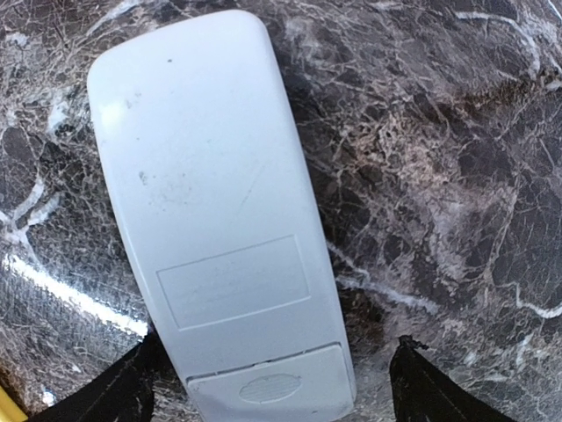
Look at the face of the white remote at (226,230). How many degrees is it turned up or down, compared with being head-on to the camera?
down by 9 degrees

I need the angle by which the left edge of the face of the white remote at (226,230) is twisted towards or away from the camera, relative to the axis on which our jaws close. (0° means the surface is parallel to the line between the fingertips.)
towards the camera by 5 degrees

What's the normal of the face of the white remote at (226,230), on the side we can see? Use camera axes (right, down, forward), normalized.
(0.10, 0.10, -0.99)

